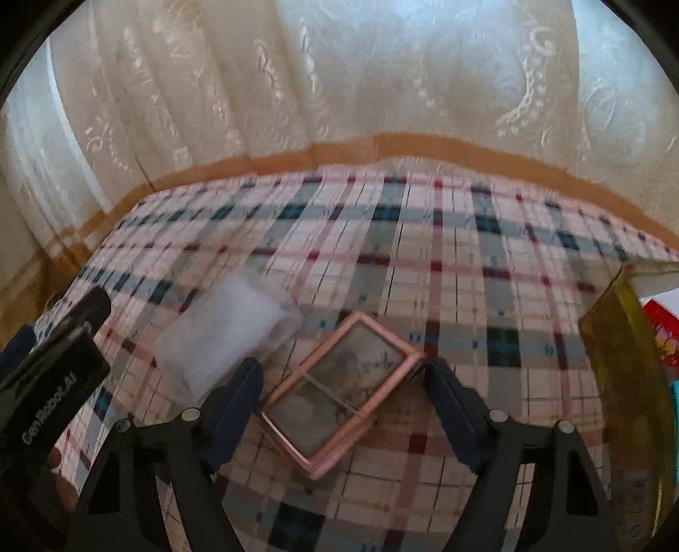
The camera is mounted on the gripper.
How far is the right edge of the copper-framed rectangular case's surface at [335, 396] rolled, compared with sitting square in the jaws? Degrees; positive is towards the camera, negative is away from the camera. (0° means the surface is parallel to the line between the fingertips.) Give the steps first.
Normal (right, down, forward): x=-0.10, y=-0.65, z=-0.75
Line between the fingertips: x=1.00, y=0.00, z=-0.01
Result: 6
